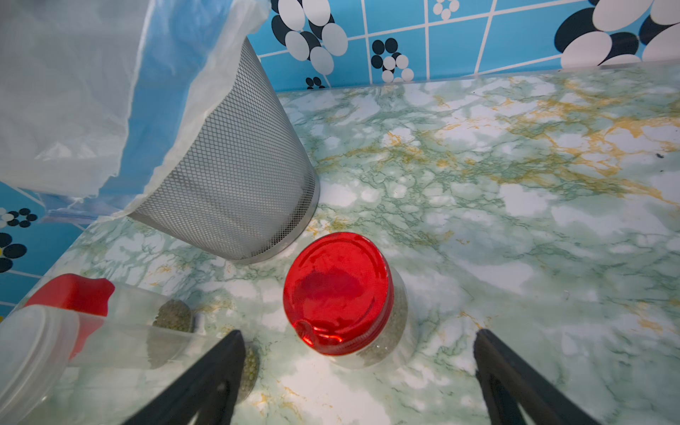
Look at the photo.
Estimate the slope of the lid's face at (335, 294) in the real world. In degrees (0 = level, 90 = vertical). 3°
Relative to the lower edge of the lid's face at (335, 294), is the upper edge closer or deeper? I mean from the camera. deeper
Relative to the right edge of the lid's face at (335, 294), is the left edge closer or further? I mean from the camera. further
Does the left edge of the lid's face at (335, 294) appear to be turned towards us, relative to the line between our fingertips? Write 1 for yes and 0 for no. 0
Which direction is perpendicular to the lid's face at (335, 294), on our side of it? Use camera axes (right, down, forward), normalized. (-0.33, -0.50, -0.80)
